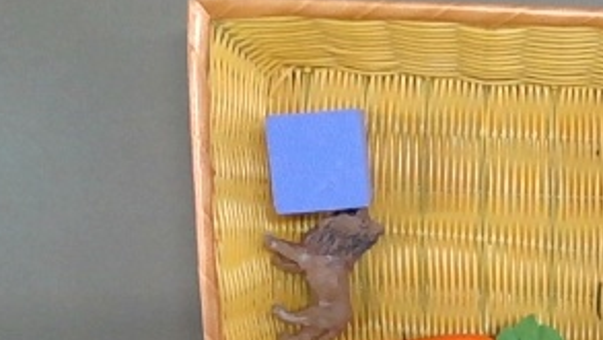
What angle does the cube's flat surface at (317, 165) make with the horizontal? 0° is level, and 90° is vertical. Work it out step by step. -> Normal (right, down, forward): (-0.15, 0.00, -0.99)
Up: (-0.21, -0.05, -0.98)
Result: 5 degrees.
